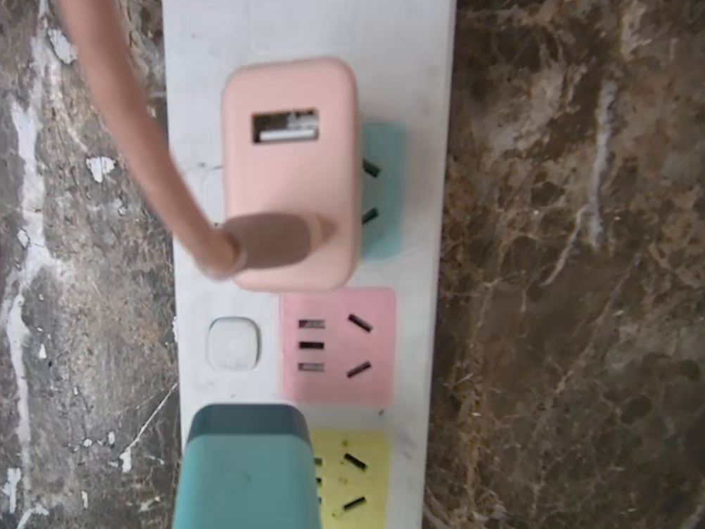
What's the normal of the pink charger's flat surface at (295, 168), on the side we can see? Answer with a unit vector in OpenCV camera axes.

x=0.02, y=0.10, z=-0.99

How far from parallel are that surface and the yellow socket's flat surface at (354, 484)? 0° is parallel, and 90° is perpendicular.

4 degrees

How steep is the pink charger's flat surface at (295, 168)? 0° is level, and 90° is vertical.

4 degrees

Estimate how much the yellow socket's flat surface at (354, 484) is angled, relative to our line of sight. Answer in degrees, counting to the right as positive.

5

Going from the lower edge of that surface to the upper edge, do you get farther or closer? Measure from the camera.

closer

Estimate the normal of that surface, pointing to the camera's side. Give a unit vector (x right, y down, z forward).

x=0.09, y=0.12, z=-0.99

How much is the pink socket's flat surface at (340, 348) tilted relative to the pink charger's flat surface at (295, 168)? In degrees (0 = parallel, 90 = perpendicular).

4 degrees

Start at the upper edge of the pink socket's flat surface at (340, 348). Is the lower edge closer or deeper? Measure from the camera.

deeper

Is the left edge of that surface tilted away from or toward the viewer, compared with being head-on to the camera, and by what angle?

4 degrees toward the viewer

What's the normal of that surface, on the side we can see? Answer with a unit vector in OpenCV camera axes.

x=0.09, y=0.13, z=-0.99

